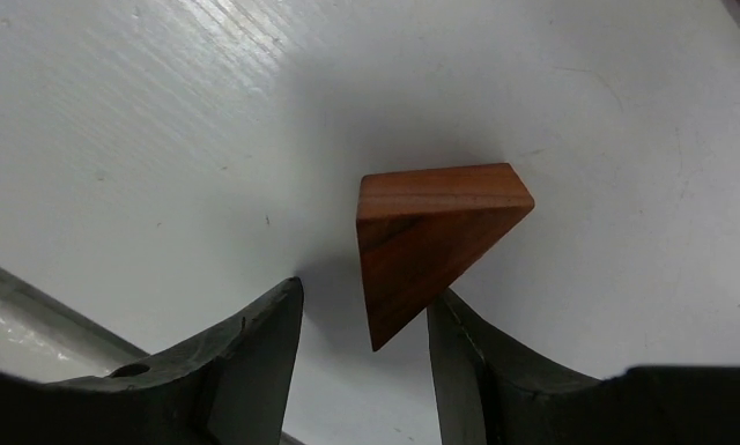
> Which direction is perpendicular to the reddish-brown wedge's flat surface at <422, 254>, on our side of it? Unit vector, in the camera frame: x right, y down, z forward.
[-0.04, 0.54, -0.84]
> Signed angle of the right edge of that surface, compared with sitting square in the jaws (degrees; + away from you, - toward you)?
-1
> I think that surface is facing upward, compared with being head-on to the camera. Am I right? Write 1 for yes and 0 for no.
0
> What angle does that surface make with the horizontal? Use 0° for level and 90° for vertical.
6 deg
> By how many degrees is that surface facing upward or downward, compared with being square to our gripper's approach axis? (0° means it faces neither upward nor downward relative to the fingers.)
16 deg up
